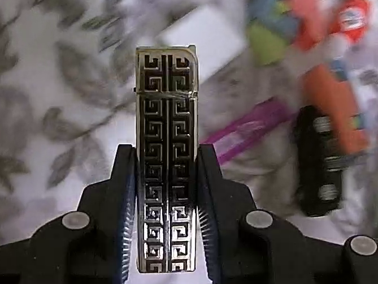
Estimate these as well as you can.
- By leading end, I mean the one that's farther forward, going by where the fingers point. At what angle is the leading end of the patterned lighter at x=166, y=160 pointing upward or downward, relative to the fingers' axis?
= 73° up.
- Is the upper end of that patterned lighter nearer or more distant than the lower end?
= Nearer.
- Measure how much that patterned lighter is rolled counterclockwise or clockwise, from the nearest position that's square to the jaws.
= 1° CCW.
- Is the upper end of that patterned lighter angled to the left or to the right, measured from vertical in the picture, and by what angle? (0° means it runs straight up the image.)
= 0°.
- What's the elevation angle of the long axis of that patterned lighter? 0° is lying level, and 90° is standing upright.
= 19°.
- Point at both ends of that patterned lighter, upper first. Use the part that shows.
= x=165, y=47 and x=166, y=272
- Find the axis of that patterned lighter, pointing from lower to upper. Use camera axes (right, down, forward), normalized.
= (0.00, -0.98, -0.18)
